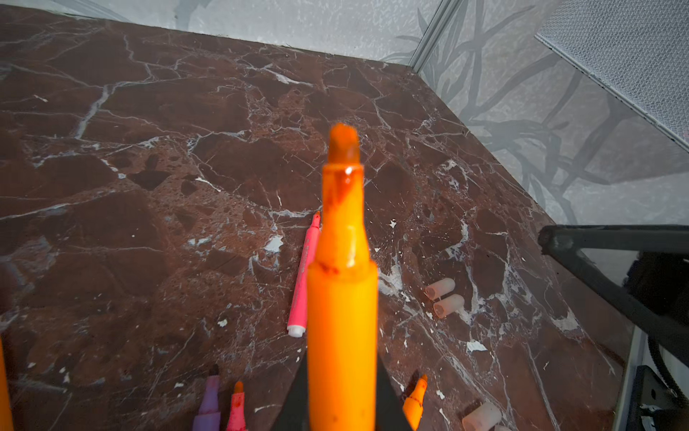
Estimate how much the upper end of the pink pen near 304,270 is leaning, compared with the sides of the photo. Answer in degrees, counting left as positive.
-11
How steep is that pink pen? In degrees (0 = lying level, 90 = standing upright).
0°.
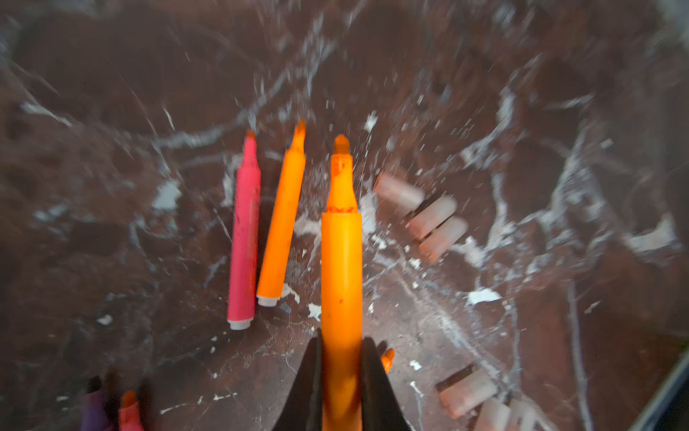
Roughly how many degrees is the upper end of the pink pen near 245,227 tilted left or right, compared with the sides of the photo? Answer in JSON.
{"direction": "right", "degrees": 4}
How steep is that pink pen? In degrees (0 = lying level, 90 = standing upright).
0°.
